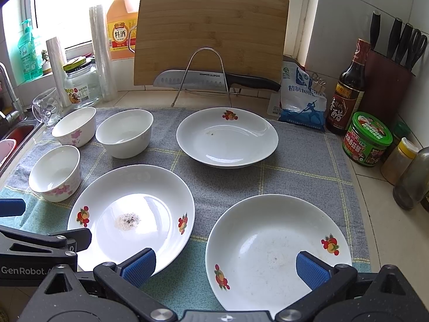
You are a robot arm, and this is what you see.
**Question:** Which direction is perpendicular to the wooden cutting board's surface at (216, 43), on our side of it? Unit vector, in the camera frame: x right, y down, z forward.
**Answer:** (-0.09, 0.39, -0.92)

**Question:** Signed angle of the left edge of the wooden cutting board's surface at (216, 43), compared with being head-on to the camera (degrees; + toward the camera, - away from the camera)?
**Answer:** -5

